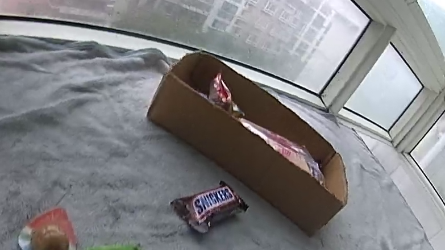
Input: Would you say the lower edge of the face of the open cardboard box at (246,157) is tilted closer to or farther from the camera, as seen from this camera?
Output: farther
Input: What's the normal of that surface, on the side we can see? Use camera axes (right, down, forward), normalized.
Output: (-0.25, 0.40, -0.88)
